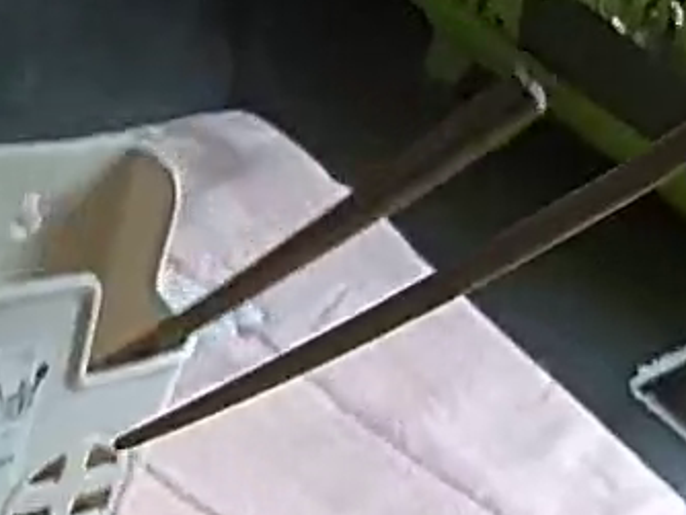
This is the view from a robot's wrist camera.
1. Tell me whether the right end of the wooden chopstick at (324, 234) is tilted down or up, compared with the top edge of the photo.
Up.
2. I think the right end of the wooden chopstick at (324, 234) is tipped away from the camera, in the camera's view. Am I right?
No.
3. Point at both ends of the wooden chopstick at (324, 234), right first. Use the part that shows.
(539, 85) and (101, 374)
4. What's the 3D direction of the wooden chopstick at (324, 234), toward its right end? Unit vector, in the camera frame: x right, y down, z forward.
[0.79, -0.48, -0.38]
